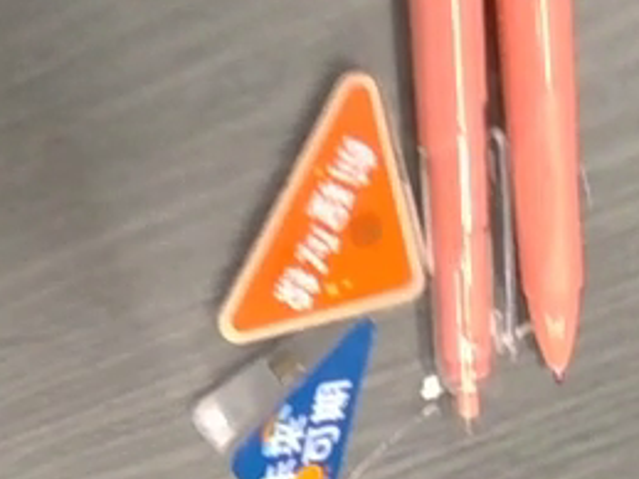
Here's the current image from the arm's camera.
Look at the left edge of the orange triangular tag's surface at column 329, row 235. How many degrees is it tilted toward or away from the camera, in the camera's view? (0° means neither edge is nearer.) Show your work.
Normal (right, down, forward): [-0.30, 0.07, -0.95]
Result: 17° away from the camera
